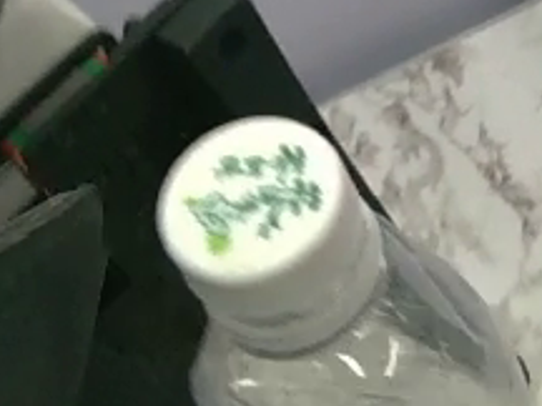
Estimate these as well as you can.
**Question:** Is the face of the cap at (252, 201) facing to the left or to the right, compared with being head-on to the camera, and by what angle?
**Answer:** left by 20 degrees

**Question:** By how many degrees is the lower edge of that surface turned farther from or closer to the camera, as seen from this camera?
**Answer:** closer by 26 degrees

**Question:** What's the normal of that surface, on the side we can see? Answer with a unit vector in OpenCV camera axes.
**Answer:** x=-0.30, y=-0.41, z=-0.86

